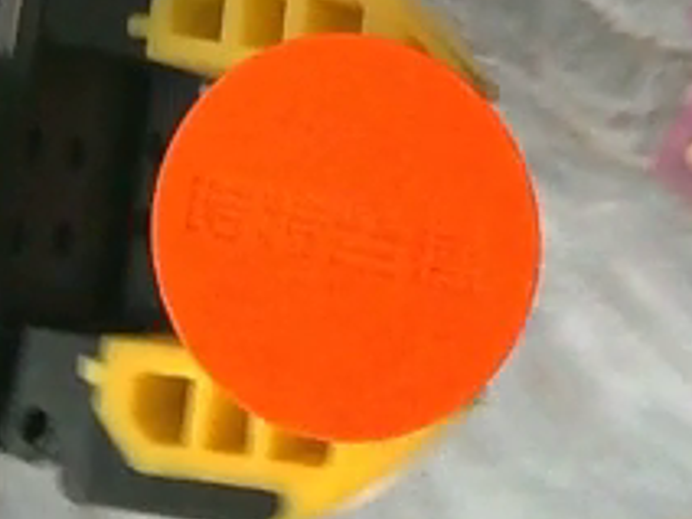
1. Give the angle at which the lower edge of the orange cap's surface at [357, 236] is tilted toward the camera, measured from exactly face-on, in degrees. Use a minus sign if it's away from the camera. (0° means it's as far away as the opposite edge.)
-1
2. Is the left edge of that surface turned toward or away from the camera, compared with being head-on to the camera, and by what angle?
Away from the camera by 2°
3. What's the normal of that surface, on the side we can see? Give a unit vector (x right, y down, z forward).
(-0.04, 0.04, -1.00)
